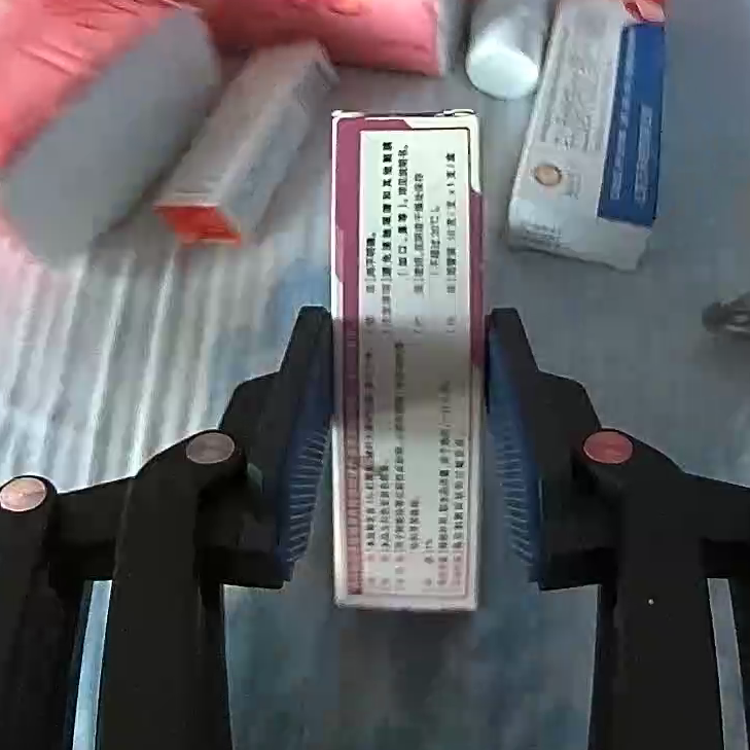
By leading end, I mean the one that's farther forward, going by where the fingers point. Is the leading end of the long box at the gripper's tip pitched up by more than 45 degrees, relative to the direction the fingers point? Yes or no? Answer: Yes
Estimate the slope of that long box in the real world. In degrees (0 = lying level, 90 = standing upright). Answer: 22 degrees
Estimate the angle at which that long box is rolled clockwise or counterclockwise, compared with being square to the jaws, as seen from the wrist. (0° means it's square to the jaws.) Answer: 1 degree clockwise
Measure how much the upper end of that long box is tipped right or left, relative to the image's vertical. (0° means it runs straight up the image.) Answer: 1 degree right
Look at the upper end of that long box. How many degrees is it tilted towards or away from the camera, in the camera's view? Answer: 0 degrees
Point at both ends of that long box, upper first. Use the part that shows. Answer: (412,111) and (404,612)
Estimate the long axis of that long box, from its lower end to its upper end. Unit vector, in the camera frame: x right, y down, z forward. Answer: (0.02, -1.00, -0.02)
